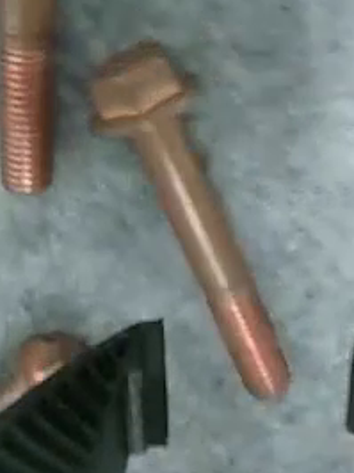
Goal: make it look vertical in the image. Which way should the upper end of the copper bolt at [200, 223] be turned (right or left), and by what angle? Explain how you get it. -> Ends: upper [121, 51]; lower [278, 397]
Result: turn it 24° right
